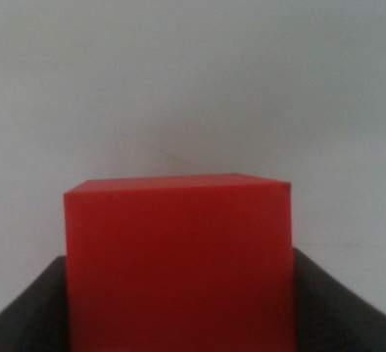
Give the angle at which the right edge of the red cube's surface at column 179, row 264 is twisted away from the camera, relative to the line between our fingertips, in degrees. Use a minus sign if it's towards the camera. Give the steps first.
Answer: Normal (right, down, forward): (0.12, -0.04, -0.99)
Line between the fingertips: (1.00, -0.04, 0.05)
Result: 4
